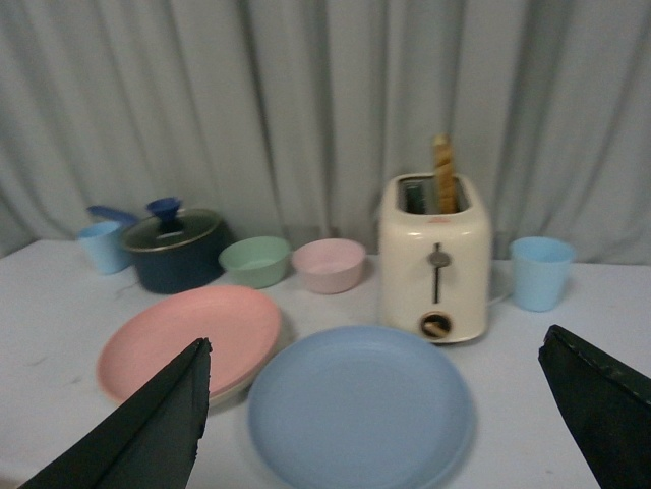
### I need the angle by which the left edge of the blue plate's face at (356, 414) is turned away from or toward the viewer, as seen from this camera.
away by 4°

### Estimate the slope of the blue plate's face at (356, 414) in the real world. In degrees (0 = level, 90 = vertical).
1°

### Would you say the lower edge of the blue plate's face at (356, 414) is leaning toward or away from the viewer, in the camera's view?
toward

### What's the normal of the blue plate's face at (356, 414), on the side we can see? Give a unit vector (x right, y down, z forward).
[-0.09, -0.89, -0.45]

